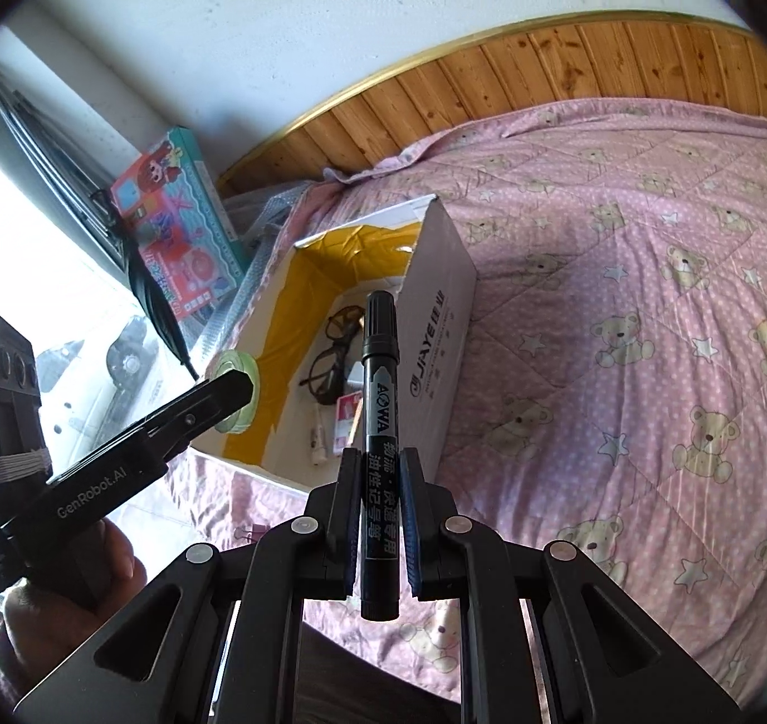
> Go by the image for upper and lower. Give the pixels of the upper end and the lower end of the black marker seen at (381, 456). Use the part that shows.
(381, 290) and (379, 620)
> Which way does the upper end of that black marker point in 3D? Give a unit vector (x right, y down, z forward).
[0.00, -0.82, 0.57]
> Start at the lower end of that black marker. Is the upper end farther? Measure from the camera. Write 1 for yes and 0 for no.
1
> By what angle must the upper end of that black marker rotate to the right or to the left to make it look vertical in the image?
0 degrees.
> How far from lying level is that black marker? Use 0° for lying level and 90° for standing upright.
1 degree.
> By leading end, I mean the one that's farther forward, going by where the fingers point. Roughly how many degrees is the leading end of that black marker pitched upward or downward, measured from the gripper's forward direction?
42 degrees up.
